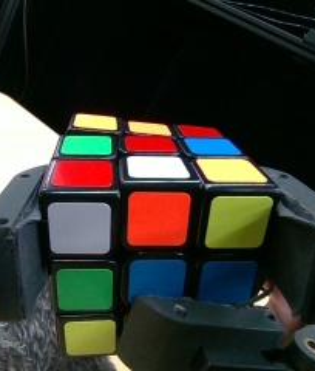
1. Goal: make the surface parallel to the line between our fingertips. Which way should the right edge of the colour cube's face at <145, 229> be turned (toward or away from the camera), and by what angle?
Turn it 1 deg away from the camera.
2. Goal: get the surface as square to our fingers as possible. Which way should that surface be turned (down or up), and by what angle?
Turn it 3 deg up.
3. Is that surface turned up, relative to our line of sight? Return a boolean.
False
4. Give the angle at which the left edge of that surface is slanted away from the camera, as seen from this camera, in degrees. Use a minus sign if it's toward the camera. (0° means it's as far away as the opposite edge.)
-4
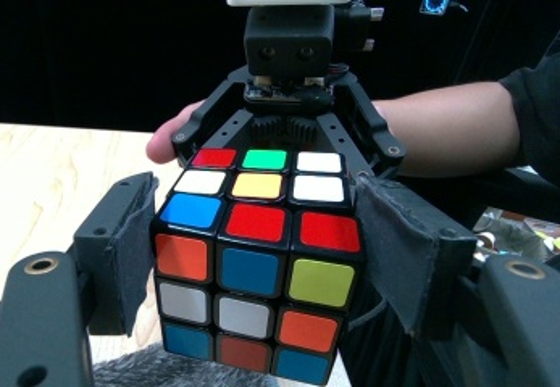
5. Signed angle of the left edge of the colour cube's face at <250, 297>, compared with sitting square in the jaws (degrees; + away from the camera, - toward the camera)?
14
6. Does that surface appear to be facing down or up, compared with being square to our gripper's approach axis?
Down.
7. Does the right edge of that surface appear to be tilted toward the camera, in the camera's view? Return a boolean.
True
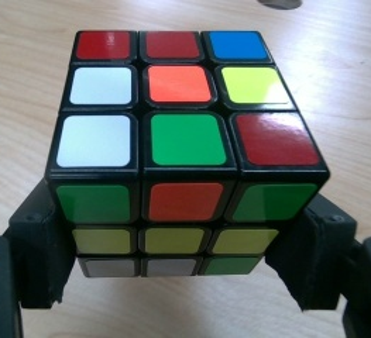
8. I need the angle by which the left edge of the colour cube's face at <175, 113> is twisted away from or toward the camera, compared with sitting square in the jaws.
1 deg away.
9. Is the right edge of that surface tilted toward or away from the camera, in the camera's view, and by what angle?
7 deg away.
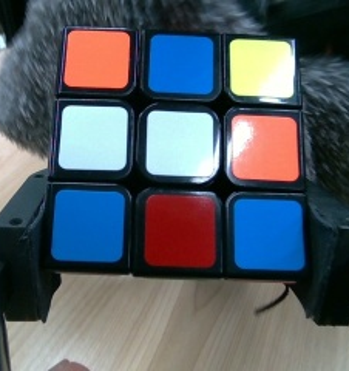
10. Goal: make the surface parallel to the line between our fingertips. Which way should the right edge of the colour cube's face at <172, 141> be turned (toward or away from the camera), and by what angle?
Turn it 1 deg away from the camera.
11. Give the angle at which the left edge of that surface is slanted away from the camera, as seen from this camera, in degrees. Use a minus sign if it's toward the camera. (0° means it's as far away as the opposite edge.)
-6
